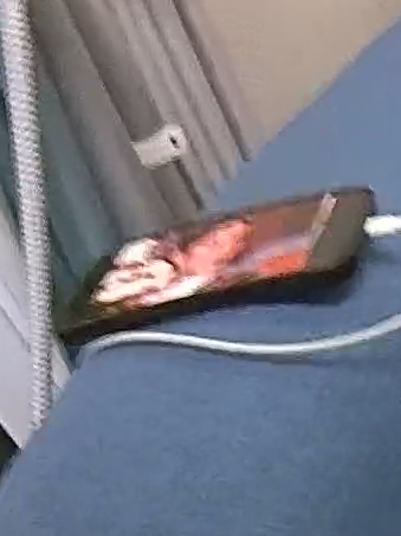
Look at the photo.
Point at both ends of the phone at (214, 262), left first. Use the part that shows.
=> (54, 311) and (378, 226)
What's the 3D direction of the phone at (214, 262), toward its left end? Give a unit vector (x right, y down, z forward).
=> x=-0.89, y=0.19, z=0.41
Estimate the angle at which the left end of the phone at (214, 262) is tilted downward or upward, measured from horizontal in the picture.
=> 15° down
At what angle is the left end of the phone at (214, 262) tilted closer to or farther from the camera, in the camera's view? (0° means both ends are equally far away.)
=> 24° farther
